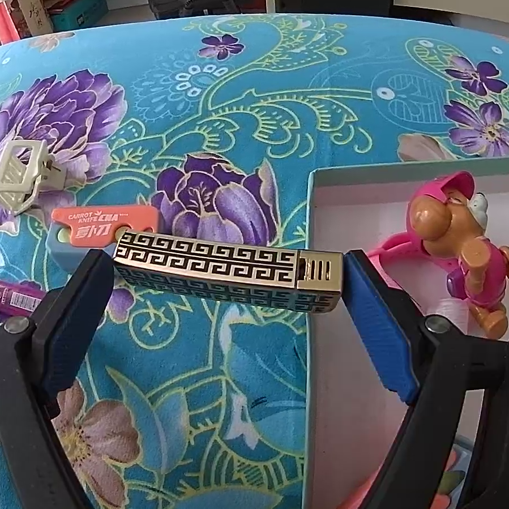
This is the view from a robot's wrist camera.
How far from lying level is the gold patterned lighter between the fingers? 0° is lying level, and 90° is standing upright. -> 6°
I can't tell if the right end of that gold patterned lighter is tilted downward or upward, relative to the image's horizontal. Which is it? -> downward
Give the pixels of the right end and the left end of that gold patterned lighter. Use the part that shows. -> (x=341, y=289) and (x=115, y=248)
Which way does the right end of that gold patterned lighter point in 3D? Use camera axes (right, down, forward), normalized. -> [0.99, 0.16, -0.03]
